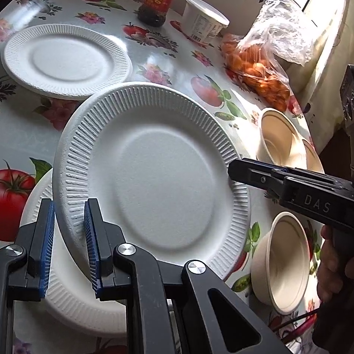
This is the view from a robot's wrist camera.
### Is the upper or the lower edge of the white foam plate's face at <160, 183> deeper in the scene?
upper

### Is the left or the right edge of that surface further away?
right

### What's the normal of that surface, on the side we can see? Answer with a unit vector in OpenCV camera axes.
(0.60, -0.28, -0.75)

